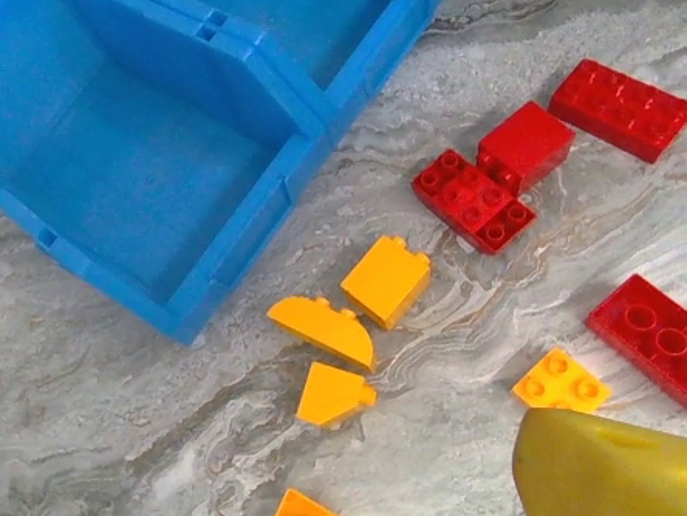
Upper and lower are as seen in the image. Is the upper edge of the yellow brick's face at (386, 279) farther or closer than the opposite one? Farther
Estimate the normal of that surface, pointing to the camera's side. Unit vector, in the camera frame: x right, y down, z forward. [-0.12, -0.30, -0.94]
